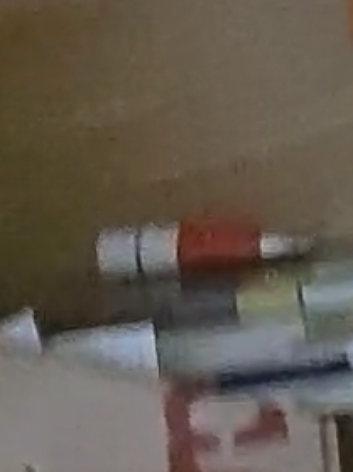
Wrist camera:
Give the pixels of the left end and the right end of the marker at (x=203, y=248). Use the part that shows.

(x=96, y=254) and (x=311, y=243)

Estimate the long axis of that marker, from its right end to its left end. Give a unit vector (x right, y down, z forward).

x=-0.95, y=0.02, z=0.33

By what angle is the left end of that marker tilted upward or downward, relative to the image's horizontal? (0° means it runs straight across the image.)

3 degrees downward

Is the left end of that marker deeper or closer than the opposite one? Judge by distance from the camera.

deeper

